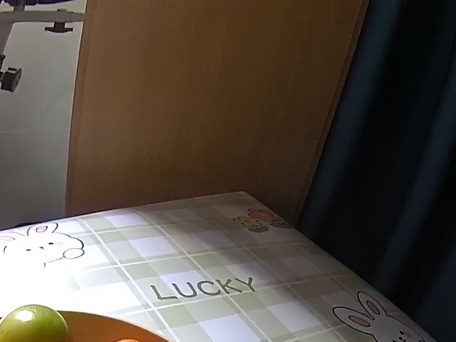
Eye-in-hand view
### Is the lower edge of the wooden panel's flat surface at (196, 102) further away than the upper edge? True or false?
true

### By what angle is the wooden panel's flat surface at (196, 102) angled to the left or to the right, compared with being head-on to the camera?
to the right by 5 deg

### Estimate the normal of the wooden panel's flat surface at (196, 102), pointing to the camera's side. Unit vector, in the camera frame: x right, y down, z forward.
(0.14, 0.34, -0.93)

